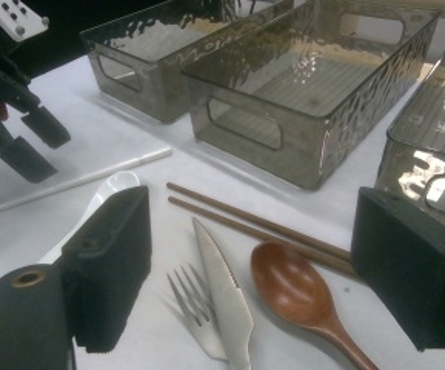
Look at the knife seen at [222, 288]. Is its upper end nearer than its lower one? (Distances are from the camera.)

nope

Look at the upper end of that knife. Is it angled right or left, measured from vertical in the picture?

left

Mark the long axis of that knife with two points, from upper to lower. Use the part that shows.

[199, 216] and [249, 368]

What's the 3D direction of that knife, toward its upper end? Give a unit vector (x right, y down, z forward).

[-0.29, -0.67, 0.68]

